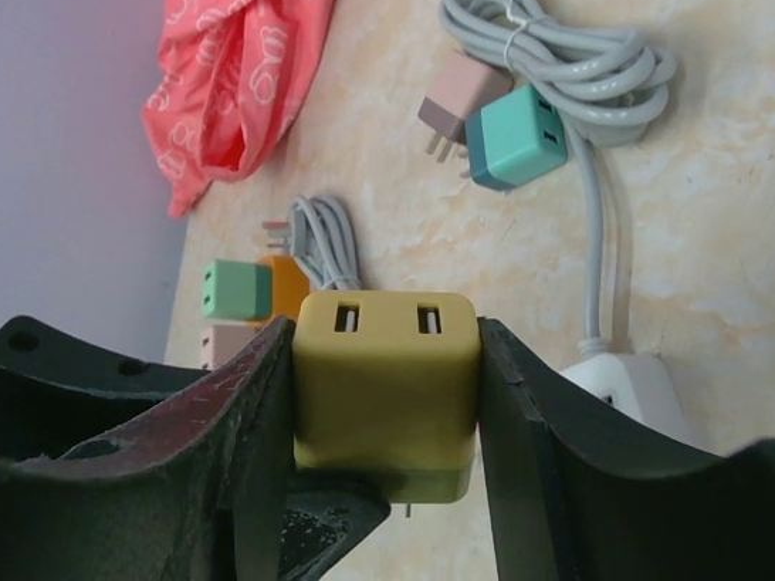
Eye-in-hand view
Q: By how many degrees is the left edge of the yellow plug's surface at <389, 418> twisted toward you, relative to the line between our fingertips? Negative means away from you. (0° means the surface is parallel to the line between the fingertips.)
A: 1
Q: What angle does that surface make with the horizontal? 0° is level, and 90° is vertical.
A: 60°
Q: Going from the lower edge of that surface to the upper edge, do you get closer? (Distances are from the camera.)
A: yes
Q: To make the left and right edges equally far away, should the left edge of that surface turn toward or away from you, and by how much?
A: turn it 1° toward me
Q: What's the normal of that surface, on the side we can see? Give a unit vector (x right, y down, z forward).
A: [-0.02, 0.44, -0.90]
